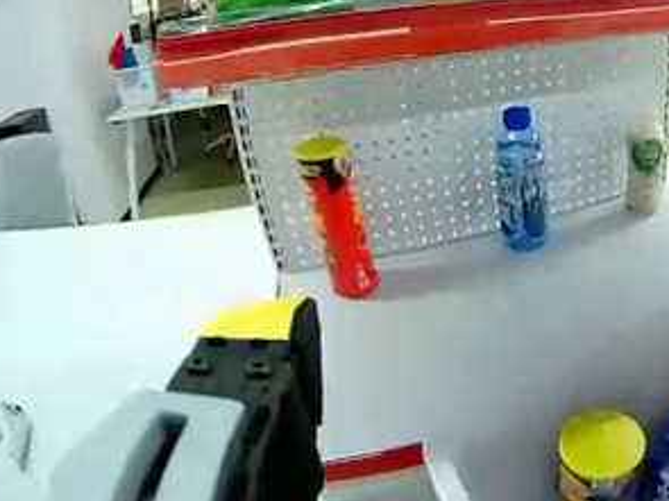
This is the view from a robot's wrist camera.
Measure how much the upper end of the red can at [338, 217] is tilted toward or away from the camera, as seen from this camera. 28° toward.
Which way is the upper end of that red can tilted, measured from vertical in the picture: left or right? Left.
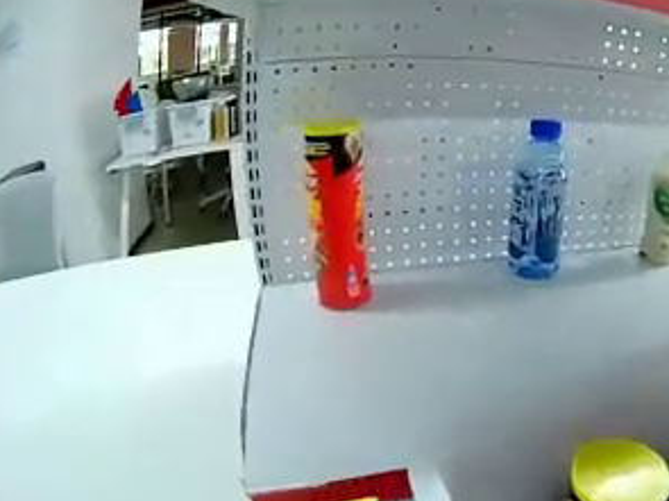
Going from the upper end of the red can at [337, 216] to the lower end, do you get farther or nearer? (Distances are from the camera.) Farther.
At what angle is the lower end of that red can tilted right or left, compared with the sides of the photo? 4° right.
